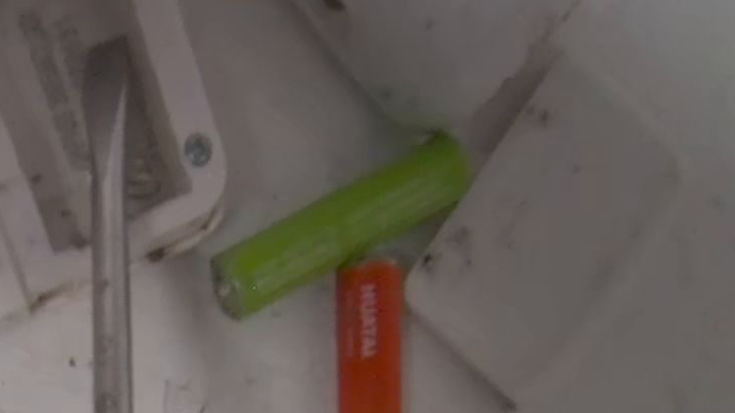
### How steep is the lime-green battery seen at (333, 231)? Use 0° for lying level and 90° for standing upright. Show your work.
Ends: left (215, 294); right (469, 158)
Axis, right to left (right, down, forward): (-0.79, 0.33, -0.52)
Up: (0.43, -0.28, -0.86)
Result: 1°

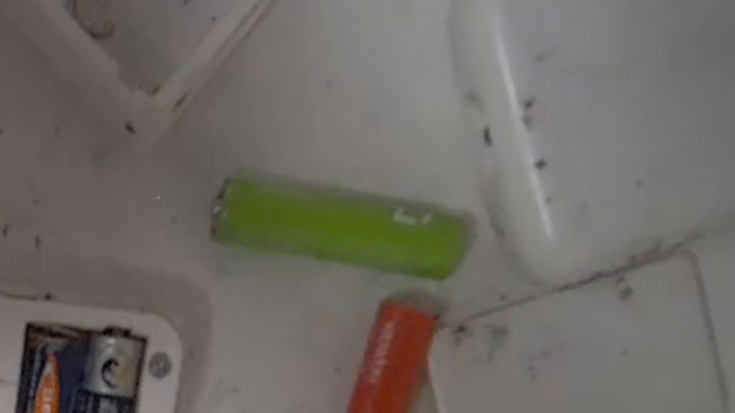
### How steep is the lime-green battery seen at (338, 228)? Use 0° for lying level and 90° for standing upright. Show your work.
Ends: left (215, 203); right (467, 253)
Axis, right to left (right, down, forward): (-0.94, -0.23, -0.24)
Up: (0.29, -0.16, -0.94)
Result: 1°

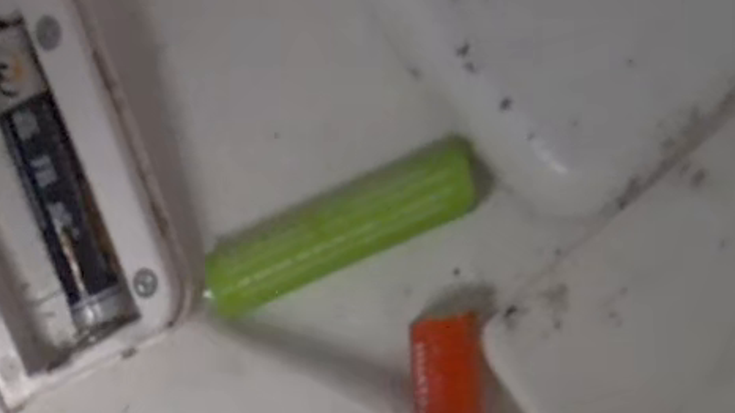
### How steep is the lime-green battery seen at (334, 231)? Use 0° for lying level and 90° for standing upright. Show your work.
Ends: left (202, 290); right (477, 166)
Axis, right to left (right, down, forward): (-0.94, 0.33, -0.04)
Up: (-0.07, -0.22, -0.97)
Result: 2°

